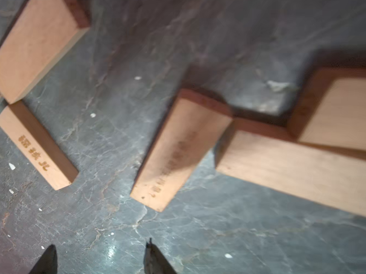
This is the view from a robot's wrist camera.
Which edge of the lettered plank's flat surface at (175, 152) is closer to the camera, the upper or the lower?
Upper

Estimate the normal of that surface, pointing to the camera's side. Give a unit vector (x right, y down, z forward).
x=-0.04, y=0.50, z=-0.87

